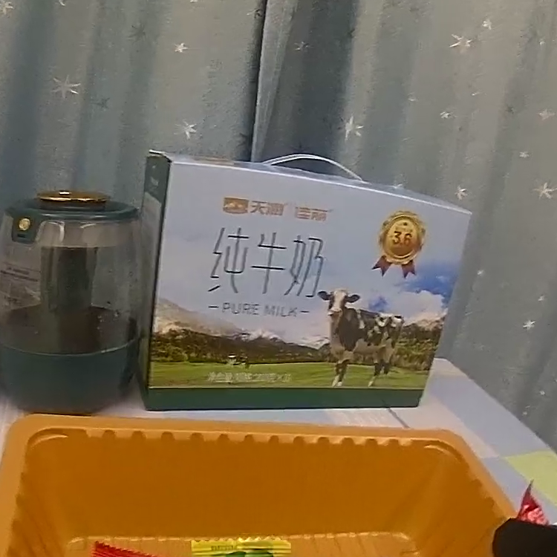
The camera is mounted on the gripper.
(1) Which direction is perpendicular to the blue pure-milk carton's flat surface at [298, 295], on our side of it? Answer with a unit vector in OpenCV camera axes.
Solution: [0.35, 0.26, -0.90]
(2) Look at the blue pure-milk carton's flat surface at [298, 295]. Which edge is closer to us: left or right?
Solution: Left
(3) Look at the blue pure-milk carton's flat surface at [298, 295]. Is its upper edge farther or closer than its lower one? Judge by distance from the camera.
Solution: Closer
